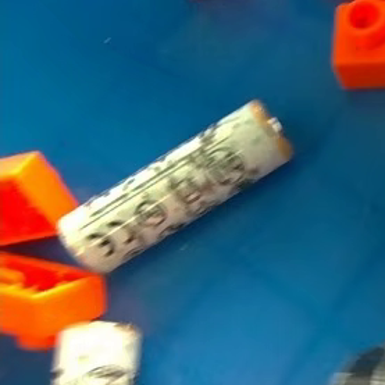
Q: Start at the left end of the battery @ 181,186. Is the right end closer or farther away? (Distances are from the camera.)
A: Closer.
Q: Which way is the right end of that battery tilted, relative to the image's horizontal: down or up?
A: Up.
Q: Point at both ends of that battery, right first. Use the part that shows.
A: 280,125 and 71,254
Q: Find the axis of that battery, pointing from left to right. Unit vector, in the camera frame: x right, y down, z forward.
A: (0.80, -0.54, -0.26)
